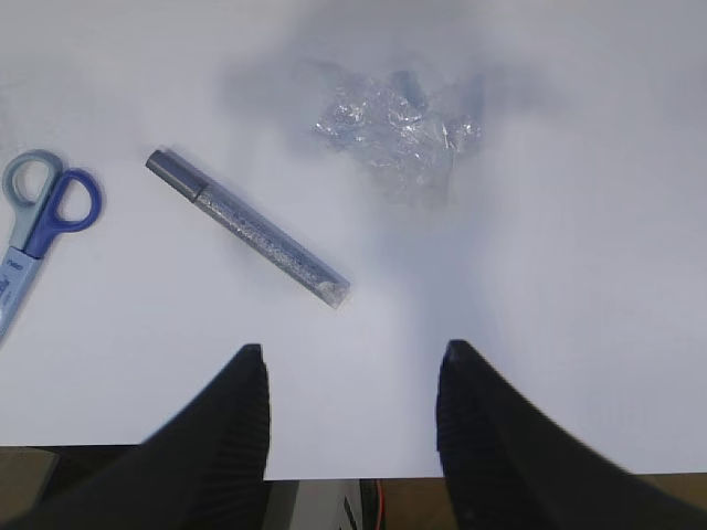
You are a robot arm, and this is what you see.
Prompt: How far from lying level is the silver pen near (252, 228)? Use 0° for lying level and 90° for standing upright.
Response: 1 deg

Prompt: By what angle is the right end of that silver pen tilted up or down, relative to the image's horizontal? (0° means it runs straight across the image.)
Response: 36 deg down

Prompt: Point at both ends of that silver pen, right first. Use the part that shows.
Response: (345, 297) and (151, 154)

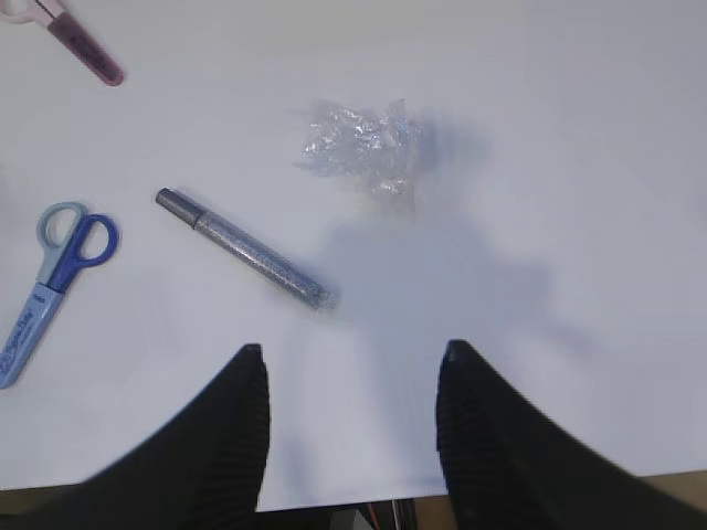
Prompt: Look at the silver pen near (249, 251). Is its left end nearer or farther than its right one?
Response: farther

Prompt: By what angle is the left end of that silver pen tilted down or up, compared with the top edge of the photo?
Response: 34 deg up

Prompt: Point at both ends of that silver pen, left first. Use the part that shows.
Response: (159, 191) and (333, 307)

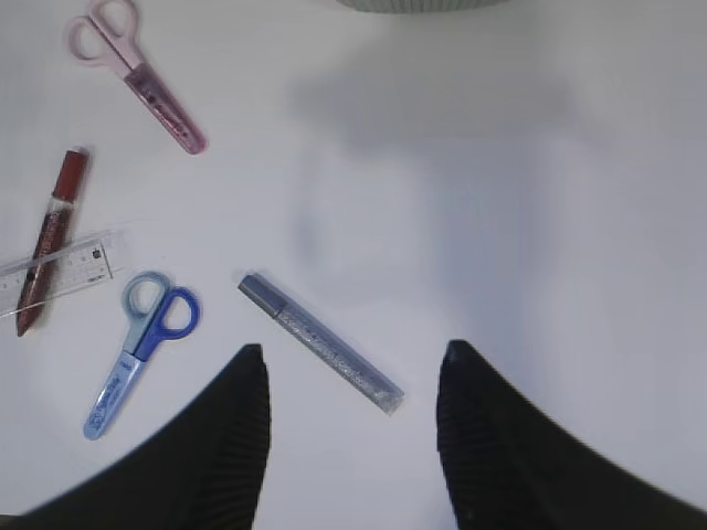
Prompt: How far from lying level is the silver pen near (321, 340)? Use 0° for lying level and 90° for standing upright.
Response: 0 deg

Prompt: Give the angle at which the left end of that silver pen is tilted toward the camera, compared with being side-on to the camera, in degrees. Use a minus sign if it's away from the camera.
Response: 0

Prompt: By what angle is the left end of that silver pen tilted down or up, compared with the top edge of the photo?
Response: 40 deg up

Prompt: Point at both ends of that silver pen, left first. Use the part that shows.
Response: (245, 277) and (399, 405)

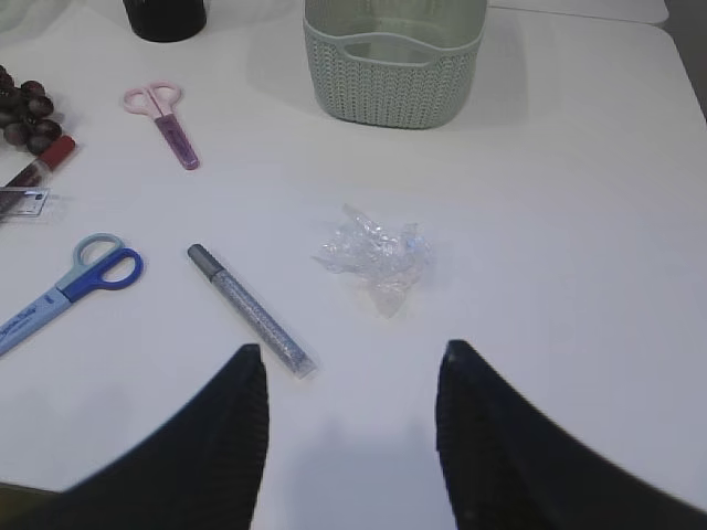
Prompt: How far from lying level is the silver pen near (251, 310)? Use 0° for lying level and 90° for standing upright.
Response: 1 deg

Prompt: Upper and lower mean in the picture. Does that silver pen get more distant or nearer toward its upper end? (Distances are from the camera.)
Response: more distant

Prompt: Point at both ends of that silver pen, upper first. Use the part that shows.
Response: (191, 246) and (310, 374)

